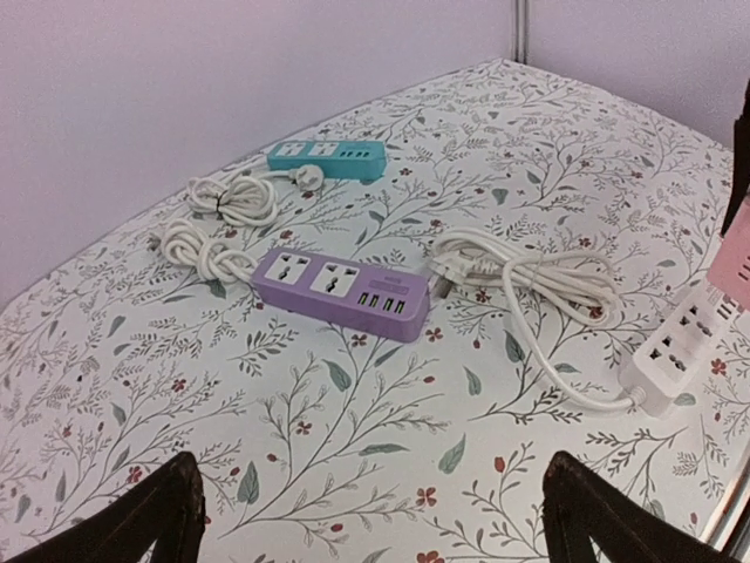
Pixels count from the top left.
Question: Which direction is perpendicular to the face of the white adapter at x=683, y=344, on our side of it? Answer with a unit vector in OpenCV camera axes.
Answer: [-0.13, -0.68, -0.72]

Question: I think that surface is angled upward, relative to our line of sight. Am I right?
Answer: Yes.

